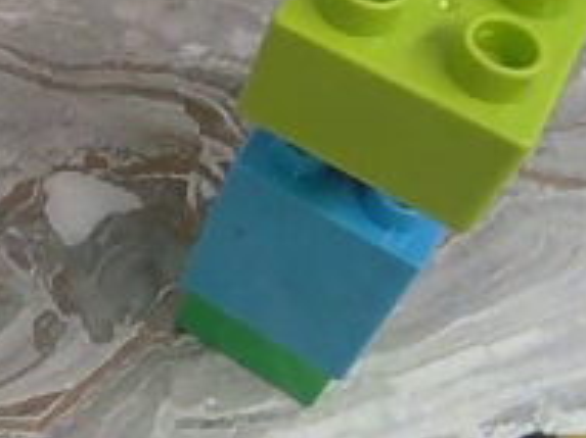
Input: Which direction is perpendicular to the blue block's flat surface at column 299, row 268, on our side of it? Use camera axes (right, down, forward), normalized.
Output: x=-0.40, y=0.68, z=-0.61
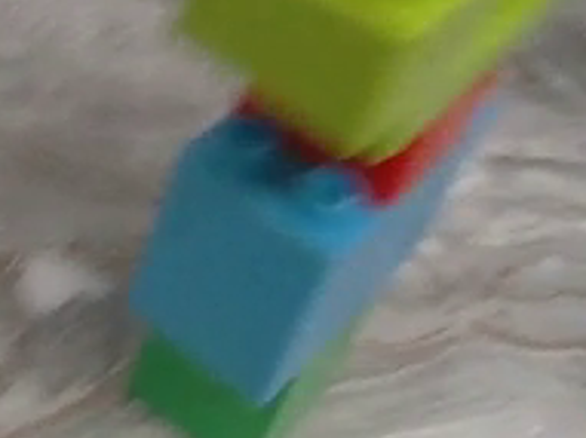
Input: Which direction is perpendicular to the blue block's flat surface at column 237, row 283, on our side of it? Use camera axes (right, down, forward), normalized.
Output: x=-0.48, y=0.43, z=-0.76
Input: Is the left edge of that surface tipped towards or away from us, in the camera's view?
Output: Away.
